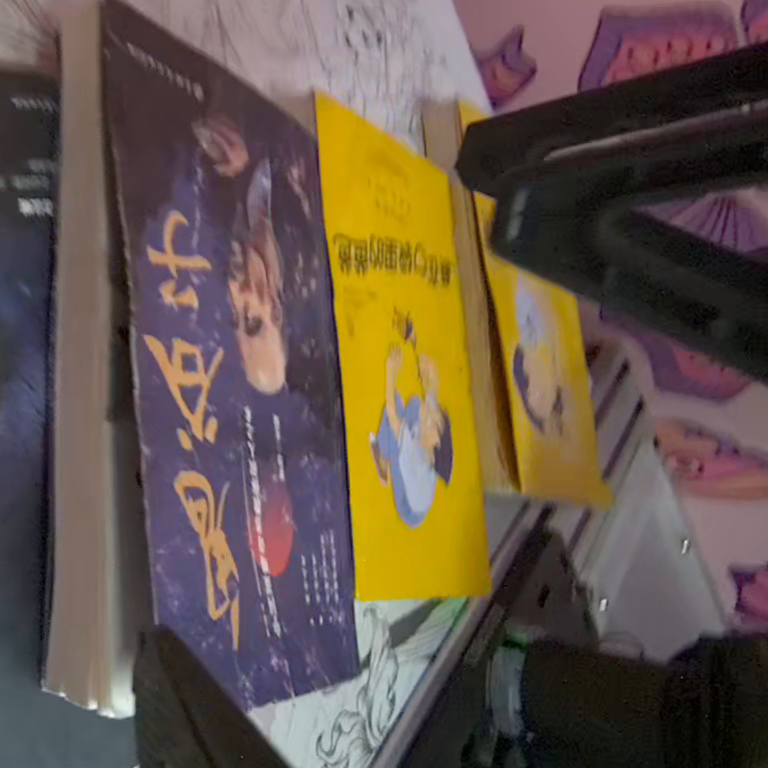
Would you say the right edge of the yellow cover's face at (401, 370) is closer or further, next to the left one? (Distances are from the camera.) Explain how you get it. Normal (right, down, forward): x=0.91, y=-0.08, z=-0.41
Result: Further
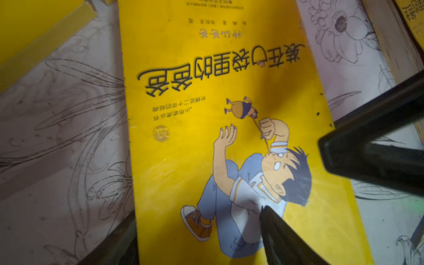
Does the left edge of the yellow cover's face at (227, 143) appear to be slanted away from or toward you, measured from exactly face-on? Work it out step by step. Normal (right, down, forward): x=0.24, y=-0.13, z=-0.96
Result: Toward me
